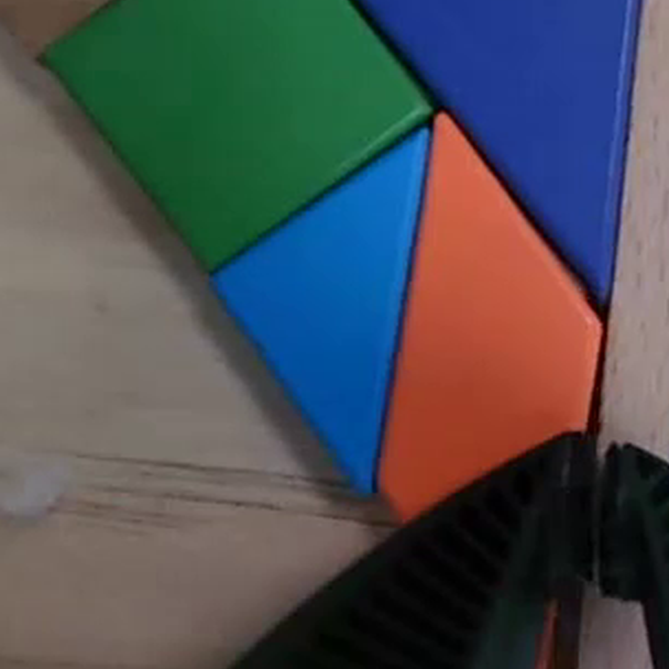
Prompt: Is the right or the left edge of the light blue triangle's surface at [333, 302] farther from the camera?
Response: the left edge

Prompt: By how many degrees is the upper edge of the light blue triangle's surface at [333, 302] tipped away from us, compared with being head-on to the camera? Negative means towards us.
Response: 6

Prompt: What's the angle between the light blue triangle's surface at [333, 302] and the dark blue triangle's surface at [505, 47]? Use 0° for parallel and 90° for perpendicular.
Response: 1°

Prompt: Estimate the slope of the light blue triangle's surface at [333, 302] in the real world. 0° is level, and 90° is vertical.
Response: 2°

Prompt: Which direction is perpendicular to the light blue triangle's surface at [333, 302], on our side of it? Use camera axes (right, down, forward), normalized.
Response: x=-0.23, y=-0.08, z=-0.97

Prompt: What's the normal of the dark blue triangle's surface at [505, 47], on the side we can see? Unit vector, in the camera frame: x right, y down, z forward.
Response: x=-0.23, y=-0.07, z=-0.97

